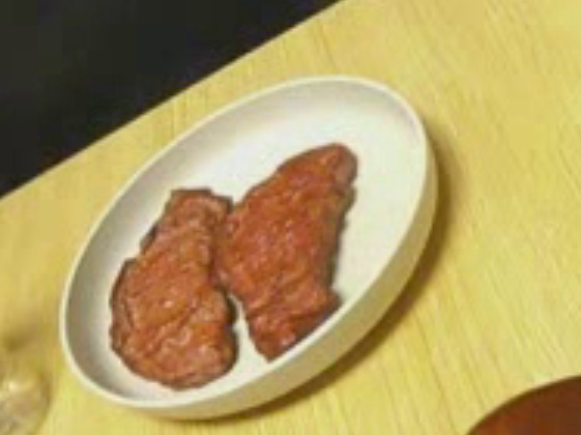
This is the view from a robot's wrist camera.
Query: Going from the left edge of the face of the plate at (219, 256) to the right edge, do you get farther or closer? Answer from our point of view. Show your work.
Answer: Normal (right, down, forward): (-0.53, -0.60, -0.60)
Result: Closer
